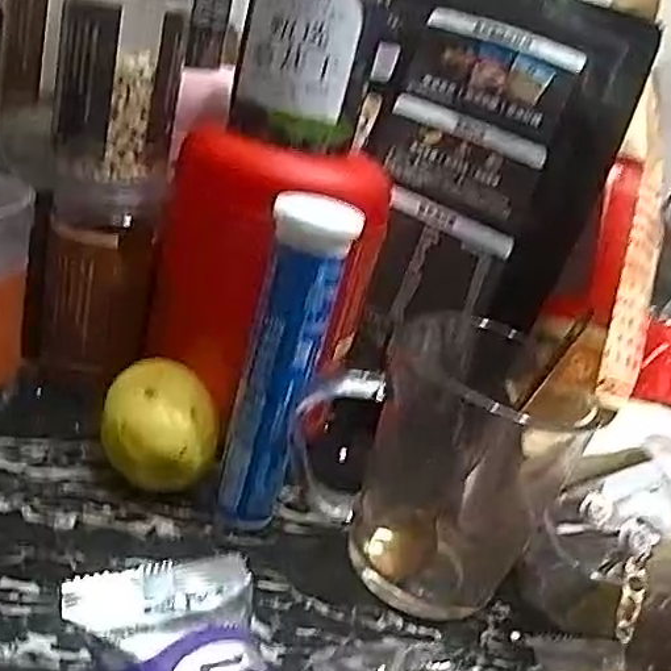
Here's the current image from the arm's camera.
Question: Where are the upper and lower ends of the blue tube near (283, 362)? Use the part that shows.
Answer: (327, 196) and (236, 529)

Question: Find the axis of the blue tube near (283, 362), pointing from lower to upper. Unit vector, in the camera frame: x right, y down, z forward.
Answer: x=0.28, y=-0.89, z=-0.37

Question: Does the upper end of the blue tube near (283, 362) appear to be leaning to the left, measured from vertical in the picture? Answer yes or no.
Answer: No.

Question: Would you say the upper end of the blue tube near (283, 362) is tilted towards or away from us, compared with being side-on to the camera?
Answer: Towards.

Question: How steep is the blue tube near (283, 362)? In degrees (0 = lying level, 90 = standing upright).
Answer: 89°.

